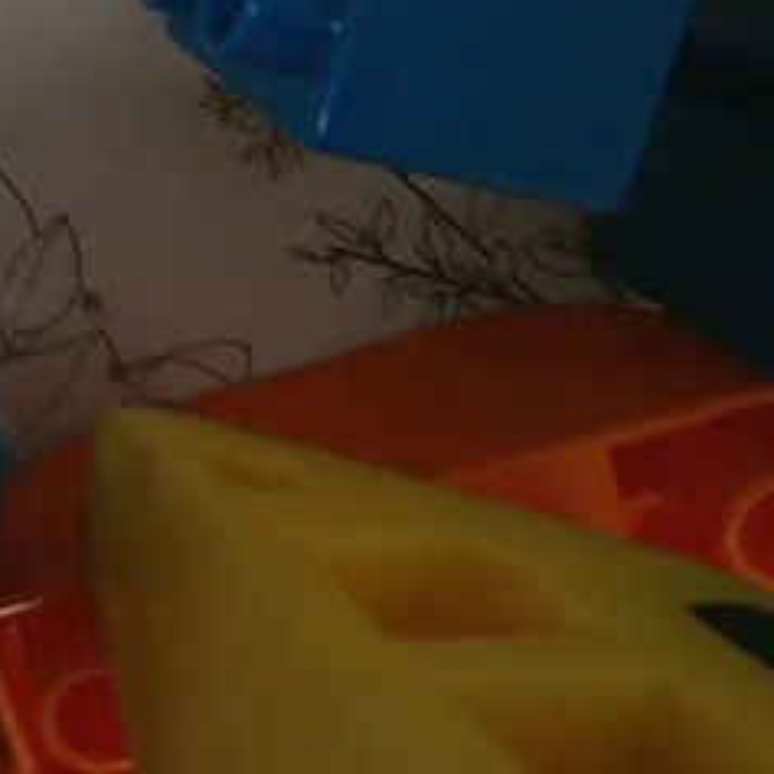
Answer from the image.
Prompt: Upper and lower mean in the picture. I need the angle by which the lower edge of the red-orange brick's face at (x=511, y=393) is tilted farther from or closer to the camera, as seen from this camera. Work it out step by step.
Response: Normal (right, down, forward): [-0.14, -0.83, -0.53]
Result: Closer by 57 deg.

